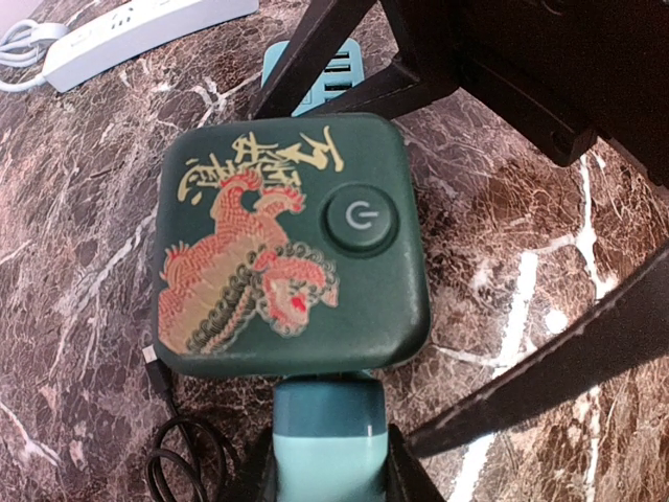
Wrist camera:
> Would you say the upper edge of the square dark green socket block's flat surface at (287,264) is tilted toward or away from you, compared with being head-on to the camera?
Away
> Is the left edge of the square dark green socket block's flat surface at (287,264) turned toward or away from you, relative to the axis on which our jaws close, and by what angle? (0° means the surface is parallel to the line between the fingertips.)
1 degree toward
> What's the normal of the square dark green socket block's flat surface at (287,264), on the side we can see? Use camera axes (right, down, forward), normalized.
(0.02, -0.28, -0.96)
